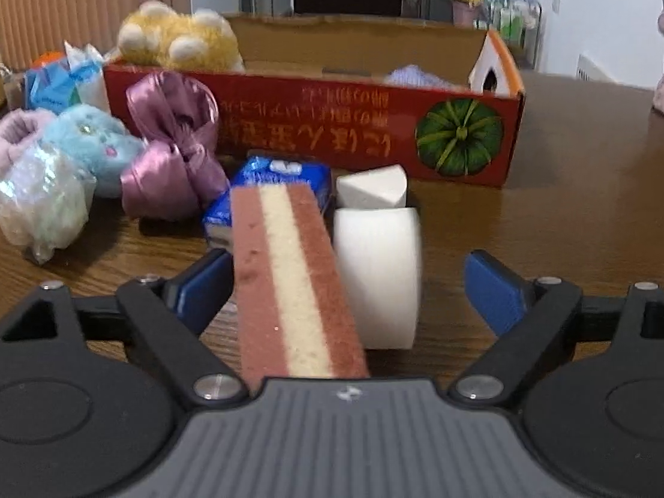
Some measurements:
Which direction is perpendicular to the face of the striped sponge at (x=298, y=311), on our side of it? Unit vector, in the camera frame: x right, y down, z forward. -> (-0.09, -0.74, -0.66)
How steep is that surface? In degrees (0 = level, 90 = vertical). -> 5°
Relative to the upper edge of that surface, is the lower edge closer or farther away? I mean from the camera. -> closer
